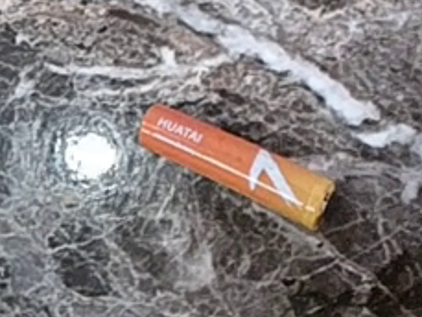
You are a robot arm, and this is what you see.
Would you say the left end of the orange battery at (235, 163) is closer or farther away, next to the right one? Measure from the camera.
Farther away
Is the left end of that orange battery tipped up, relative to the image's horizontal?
Yes
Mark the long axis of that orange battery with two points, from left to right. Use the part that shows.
(141, 122) and (328, 207)
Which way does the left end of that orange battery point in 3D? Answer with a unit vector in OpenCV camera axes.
(-0.88, -0.36, 0.30)
